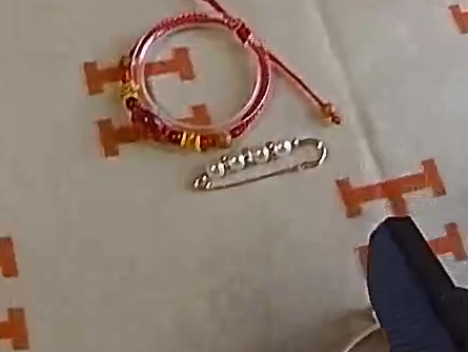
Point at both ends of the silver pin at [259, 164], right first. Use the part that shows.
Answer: [326, 146] and [191, 180]
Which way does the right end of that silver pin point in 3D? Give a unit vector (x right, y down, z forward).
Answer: x=0.95, y=-0.23, z=0.21
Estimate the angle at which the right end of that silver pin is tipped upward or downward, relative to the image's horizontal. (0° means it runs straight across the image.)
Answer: 14° upward
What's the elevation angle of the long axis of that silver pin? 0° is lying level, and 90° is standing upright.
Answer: 2°
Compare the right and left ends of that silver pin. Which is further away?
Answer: The right end
